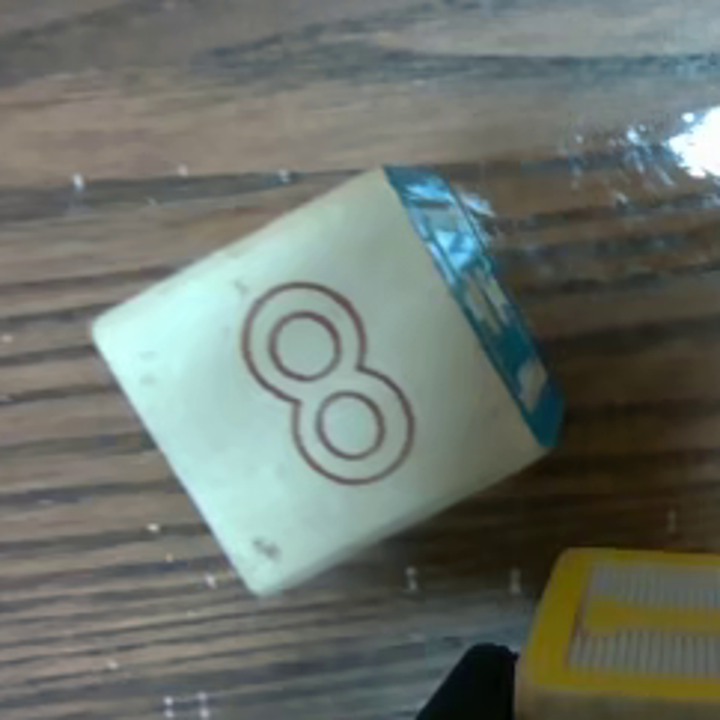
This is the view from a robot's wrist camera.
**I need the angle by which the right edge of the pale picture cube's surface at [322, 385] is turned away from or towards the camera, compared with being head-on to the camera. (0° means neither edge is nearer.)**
towards by 16 degrees

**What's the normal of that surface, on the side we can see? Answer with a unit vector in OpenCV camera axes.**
x=-0.25, y=0.14, z=-0.96

